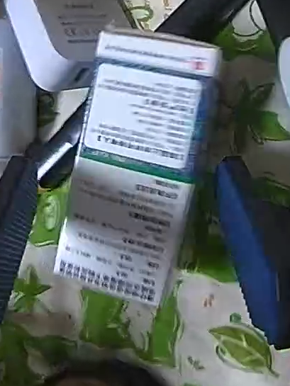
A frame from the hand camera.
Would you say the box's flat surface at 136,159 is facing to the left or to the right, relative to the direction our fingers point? left
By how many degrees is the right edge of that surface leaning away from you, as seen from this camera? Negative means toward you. -14
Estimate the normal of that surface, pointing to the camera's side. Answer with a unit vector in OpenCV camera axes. [-0.22, 0.17, -0.96]
